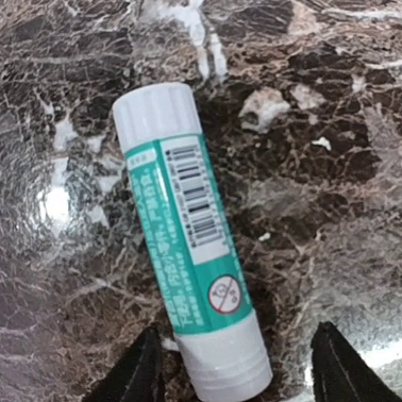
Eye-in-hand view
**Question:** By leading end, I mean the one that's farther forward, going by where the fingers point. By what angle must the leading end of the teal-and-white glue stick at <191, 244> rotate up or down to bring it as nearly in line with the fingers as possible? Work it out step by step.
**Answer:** Ends: upper <148, 86>; lower <243, 400>
Axis, lower to upper (right, down, forward): (-0.28, -0.96, -0.01)
Fingers: (0.08, -0.53, 0.84)
Result: turn it 60 degrees down

